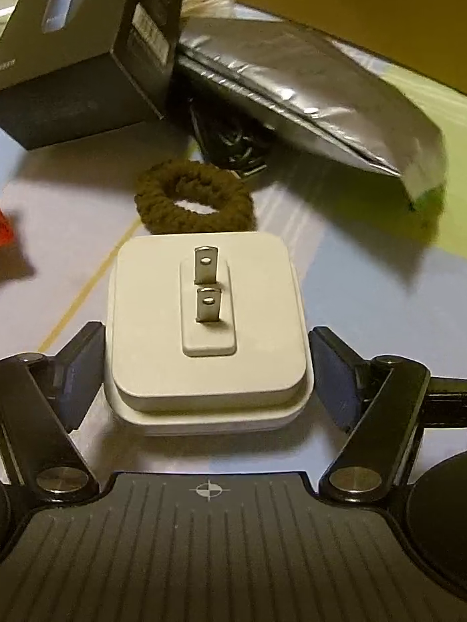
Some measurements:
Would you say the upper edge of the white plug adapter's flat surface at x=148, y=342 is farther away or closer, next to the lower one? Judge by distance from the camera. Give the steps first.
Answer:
Normal (right, down, forward): [0.04, -0.48, -0.87]
Result: Farther away.
